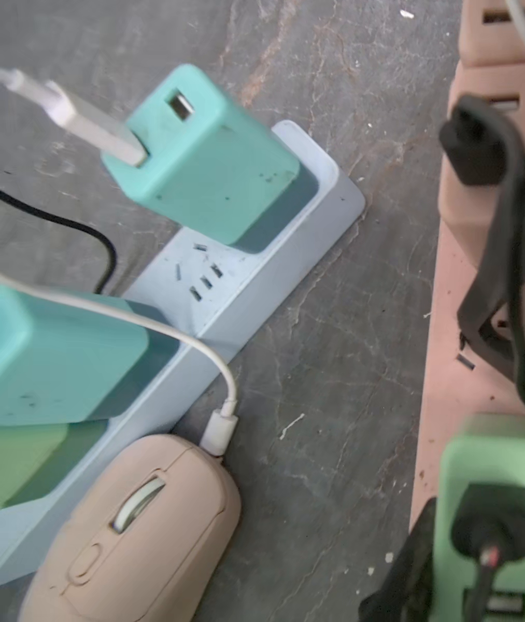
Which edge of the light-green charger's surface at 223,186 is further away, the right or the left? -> The right edge.
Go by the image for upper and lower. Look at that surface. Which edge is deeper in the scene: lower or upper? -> The lower edge.
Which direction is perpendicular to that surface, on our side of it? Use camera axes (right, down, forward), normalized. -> x=0.44, y=0.66, z=-0.61
